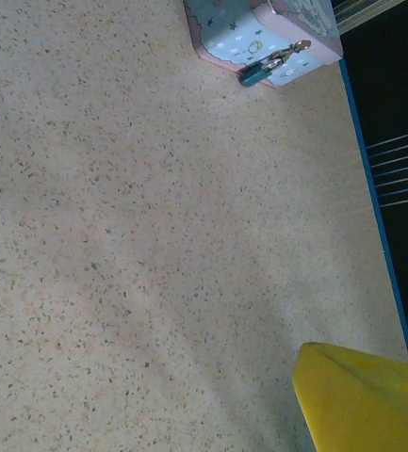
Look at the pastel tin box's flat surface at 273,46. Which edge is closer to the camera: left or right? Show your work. Normal (right, down, forward): (0.15, 0.99, -0.06)
Result: Left.
